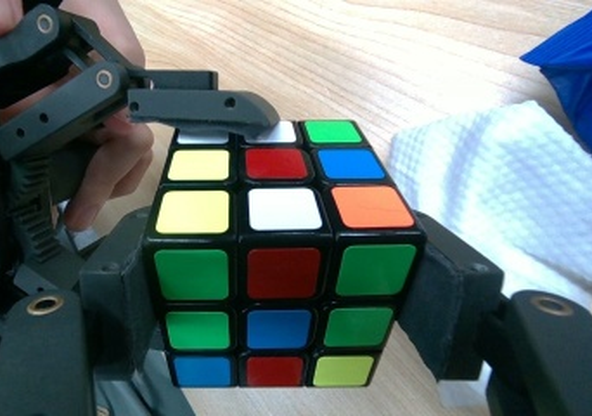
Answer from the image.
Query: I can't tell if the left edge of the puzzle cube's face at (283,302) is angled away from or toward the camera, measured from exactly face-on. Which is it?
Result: toward
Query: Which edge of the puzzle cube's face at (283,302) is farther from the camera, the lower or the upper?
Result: the lower edge
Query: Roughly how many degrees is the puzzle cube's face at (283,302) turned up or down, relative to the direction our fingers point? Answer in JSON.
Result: {"direction": "down", "degrees": 15}
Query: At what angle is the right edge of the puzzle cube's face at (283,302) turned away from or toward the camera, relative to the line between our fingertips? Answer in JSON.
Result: {"direction": "away", "degrees": 2}
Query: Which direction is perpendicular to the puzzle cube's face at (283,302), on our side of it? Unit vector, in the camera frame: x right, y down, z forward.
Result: x=0.16, y=0.55, z=-0.82
